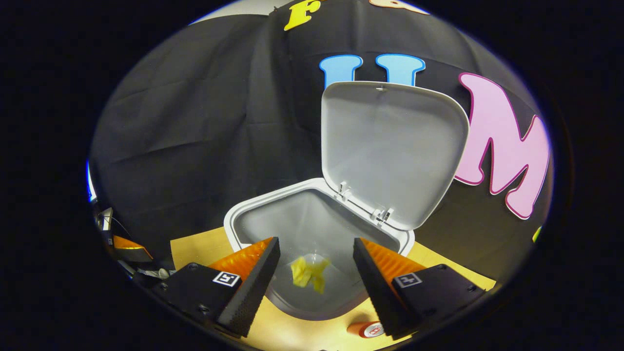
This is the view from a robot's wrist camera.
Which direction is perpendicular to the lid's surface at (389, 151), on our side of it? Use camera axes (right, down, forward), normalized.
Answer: (-0.81, 0.35, -0.48)
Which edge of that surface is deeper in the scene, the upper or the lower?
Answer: lower
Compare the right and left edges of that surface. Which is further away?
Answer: left
